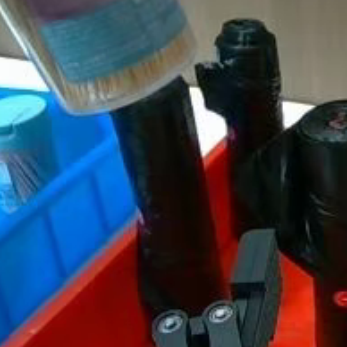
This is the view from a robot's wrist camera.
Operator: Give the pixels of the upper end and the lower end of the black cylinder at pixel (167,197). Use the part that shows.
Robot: (150,83) and (186,316)
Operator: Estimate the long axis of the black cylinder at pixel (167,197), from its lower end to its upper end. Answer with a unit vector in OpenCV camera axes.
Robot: (-0.15, -0.86, -0.48)
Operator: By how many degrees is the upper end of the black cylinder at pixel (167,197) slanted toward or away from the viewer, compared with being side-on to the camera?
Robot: 31° toward.
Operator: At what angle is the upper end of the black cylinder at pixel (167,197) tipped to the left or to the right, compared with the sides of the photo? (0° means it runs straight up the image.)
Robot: 9° left.
